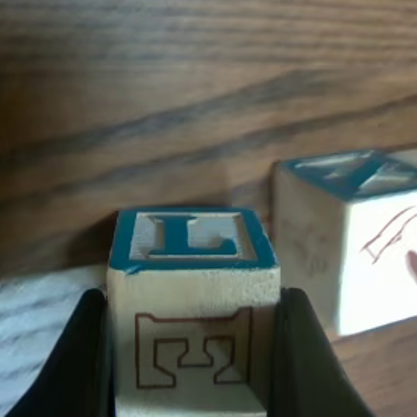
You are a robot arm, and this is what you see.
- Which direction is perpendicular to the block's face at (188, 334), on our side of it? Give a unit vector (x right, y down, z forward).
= x=0.12, y=0.28, z=-0.95
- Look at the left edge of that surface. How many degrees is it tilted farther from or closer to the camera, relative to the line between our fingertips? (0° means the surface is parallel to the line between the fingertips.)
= Closer by 4°.
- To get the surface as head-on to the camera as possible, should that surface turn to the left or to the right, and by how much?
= Turn it left by 5°.
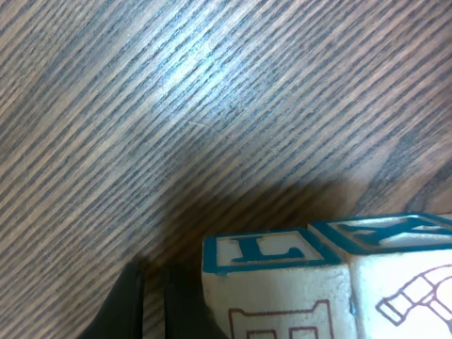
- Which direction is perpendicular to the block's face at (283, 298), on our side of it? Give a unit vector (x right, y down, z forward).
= x=0.09, y=0.04, z=-1.00
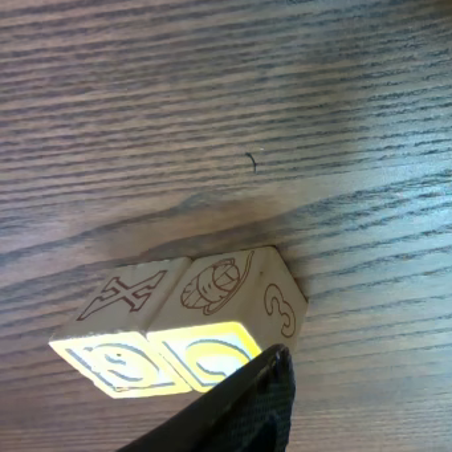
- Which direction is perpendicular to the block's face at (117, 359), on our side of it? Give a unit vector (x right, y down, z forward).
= x=-0.37, y=0.59, z=-0.72
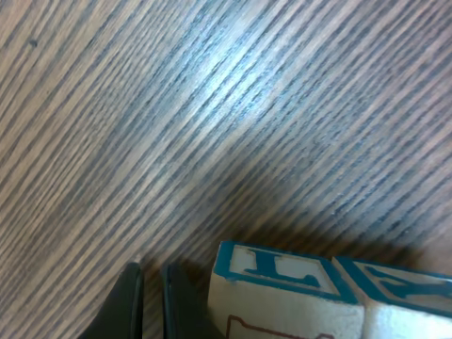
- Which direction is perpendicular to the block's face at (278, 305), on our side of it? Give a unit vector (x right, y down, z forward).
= x=-0.06, y=0.04, z=-1.00
